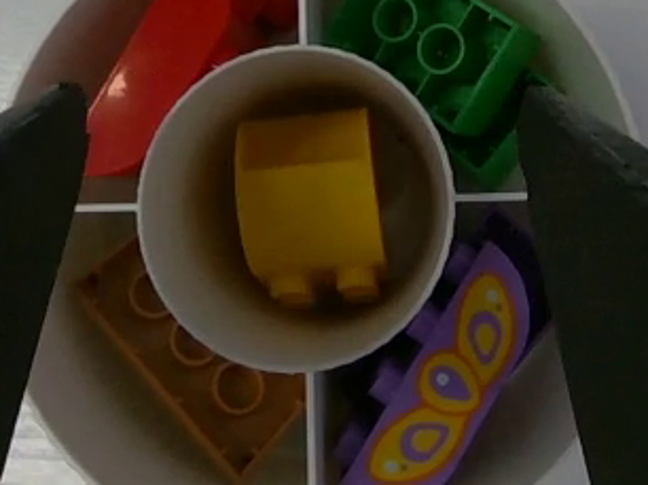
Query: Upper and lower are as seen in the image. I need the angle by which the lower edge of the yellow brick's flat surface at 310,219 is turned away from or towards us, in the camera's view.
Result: Away by 11 deg
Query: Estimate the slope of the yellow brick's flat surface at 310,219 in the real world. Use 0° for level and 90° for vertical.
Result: 9 deg
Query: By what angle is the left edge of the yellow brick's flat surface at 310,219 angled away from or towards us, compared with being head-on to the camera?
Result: Away by 7 deg
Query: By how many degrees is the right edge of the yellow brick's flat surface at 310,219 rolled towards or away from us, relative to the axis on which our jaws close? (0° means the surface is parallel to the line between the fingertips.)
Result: Towards by 5 deg
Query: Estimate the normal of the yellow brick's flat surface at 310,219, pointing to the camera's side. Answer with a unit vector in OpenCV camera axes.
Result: (-0.10, 0.21, -0.97)
